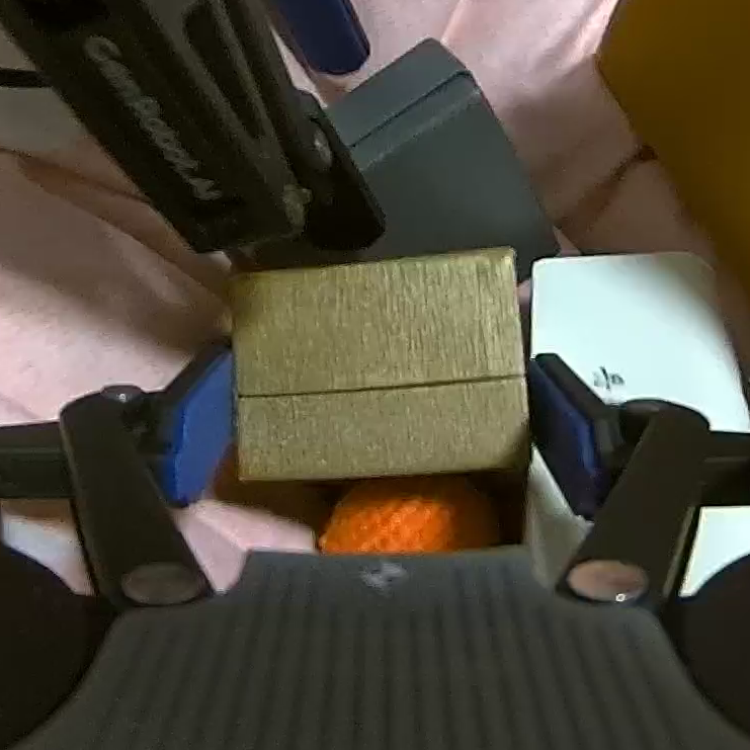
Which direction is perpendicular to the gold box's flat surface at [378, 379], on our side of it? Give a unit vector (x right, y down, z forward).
[-0.09, -0.05, -0.99]
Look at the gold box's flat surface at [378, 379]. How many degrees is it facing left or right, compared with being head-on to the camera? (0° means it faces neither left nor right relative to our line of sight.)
left by 5°
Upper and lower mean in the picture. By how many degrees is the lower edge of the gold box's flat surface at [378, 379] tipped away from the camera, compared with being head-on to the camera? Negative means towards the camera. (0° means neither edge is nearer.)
-2
